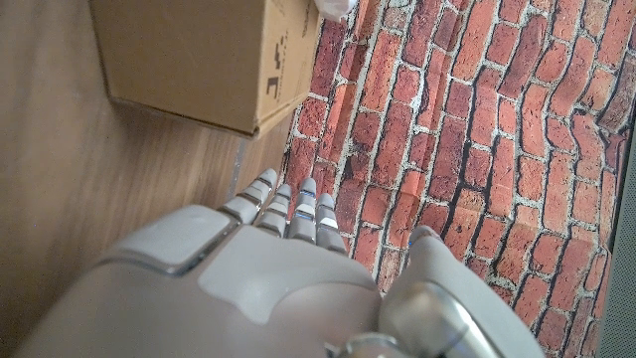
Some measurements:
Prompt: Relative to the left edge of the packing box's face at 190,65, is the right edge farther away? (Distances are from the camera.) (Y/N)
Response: N

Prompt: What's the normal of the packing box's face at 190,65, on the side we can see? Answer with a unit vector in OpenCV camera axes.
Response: [-0.11, 0.40, -0.91]

